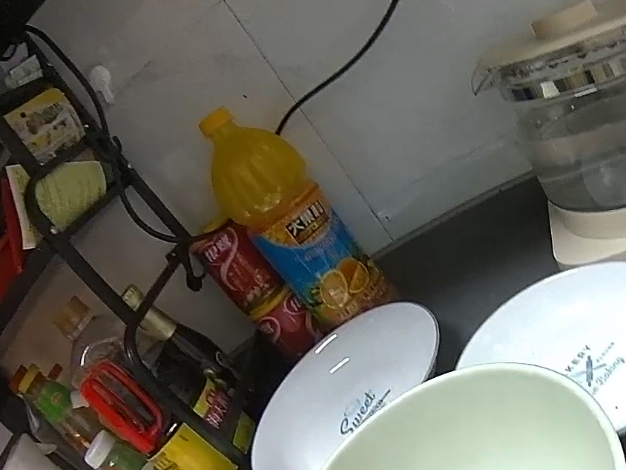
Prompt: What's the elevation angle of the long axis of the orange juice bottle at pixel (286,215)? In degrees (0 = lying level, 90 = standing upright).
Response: 83 deg

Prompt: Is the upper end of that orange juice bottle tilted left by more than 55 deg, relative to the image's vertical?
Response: No

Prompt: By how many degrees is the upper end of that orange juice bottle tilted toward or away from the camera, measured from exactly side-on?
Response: Toward by 5 deg

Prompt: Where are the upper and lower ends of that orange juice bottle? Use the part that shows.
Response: (210,113) and (367,319)

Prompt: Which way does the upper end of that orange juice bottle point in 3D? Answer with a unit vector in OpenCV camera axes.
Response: x=-0.61, y=-0.78, z=-0.14

